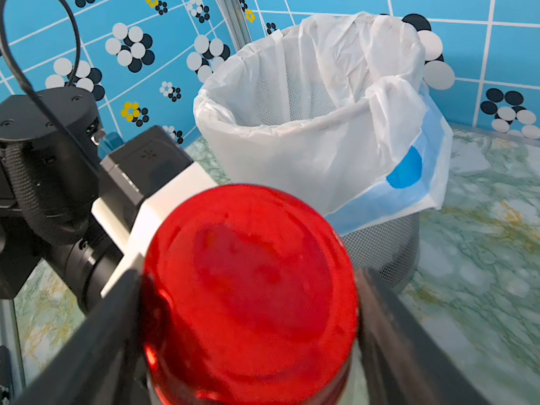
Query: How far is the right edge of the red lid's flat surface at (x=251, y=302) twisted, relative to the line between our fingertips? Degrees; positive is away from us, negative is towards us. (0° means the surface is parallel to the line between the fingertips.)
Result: 0
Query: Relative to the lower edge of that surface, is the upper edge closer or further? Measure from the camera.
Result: further
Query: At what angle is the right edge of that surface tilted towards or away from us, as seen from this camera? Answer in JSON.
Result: {"direction": "away", "degrees": 1}
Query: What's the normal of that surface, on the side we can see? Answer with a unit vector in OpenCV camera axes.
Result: [0.07, -0.39, -0.92]
